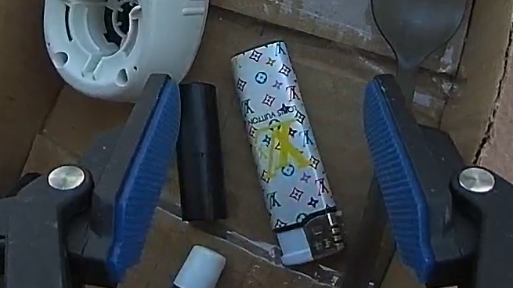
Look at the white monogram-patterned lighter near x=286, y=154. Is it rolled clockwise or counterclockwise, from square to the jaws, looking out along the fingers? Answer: CCW.
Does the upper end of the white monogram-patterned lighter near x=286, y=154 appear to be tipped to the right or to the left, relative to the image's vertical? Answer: Left.
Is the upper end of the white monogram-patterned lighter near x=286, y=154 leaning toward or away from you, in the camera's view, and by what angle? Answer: Away by 6°.
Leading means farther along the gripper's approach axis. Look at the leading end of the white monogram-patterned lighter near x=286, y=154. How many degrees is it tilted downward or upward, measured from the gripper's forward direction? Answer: Up by 46°.
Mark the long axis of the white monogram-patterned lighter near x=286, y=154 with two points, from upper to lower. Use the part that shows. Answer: x=255, y=47 and x=318, y=259
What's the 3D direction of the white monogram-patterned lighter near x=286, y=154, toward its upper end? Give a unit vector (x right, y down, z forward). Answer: [-0.26, -0.96, 0.13]
